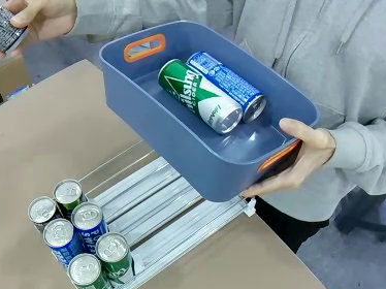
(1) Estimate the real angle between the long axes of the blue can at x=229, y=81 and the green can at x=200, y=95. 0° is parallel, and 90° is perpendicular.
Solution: 3 degrees
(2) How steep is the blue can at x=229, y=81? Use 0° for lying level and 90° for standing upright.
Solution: 4 degrees
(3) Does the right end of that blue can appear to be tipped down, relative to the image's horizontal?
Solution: Yes
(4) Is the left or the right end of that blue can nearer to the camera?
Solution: The right end
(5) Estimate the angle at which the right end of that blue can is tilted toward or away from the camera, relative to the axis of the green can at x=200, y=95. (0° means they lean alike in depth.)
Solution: 2 degrees away from the camera
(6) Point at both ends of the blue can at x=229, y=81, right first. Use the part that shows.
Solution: x=263, y=110 and x=193, y=53
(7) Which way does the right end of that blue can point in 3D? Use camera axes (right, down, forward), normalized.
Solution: [0.65, 0.64, -0.40]
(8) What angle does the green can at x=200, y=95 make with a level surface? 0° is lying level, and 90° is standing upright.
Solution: 1 degree
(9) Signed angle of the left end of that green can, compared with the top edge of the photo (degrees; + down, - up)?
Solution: -38
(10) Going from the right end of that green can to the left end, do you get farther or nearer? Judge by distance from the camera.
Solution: Farther
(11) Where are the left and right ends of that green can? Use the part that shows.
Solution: x=162, y=67 and x=236, y=125
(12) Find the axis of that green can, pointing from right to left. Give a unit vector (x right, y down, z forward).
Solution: [-0.67, -0.61, 0.43]
